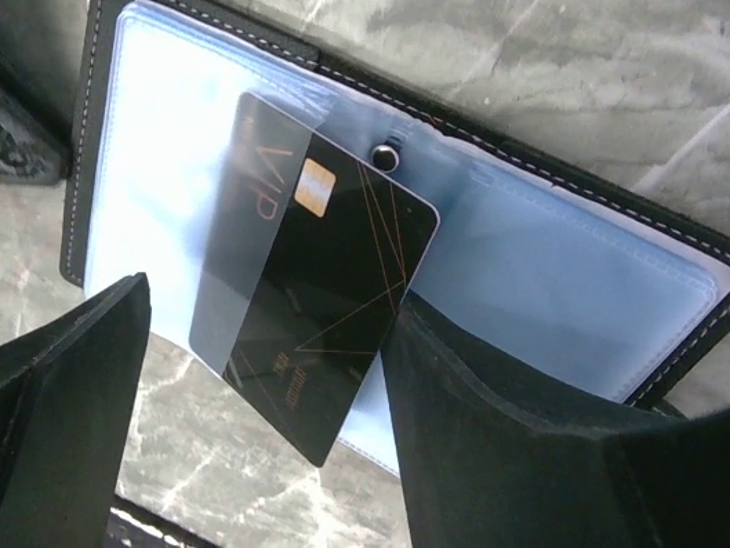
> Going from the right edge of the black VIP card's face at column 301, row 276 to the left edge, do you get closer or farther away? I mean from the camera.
Farther away.
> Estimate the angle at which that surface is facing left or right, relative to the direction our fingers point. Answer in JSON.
{"direction": "left", "degrees": 37}
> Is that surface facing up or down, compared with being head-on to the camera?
Down.
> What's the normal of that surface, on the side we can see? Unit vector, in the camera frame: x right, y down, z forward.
x=-0.45, y=0.38, z=-0.81
